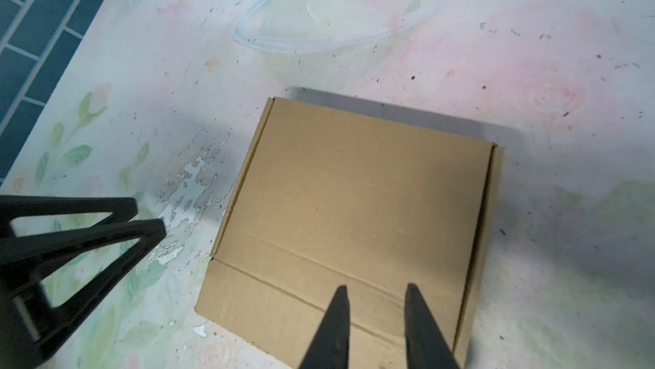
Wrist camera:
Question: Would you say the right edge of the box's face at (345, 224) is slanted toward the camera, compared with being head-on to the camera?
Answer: yes

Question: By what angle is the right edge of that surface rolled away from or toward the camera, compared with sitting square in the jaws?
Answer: toward by 14°

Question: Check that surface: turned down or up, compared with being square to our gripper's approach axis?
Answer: up

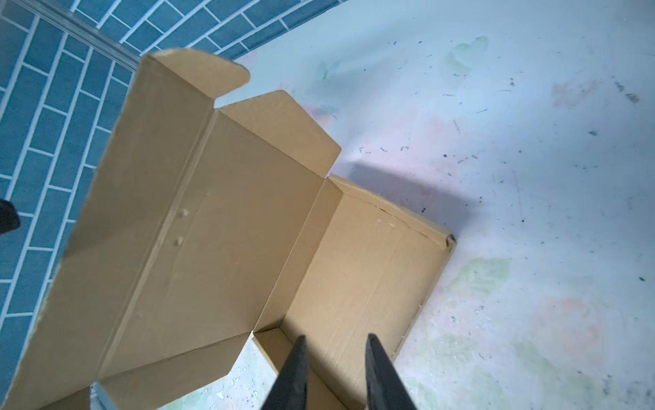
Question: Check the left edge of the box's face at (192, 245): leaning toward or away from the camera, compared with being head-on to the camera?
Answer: toward

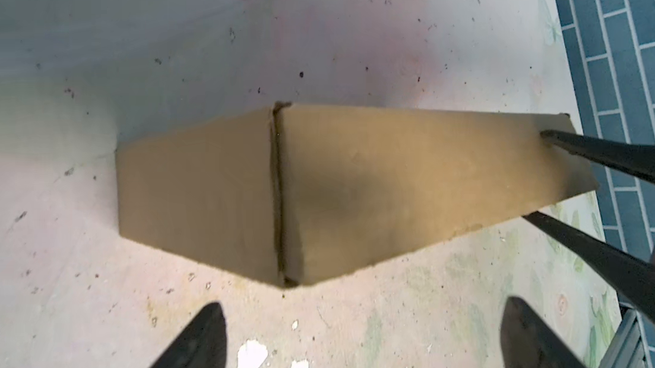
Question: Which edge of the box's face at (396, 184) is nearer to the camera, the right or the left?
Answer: left

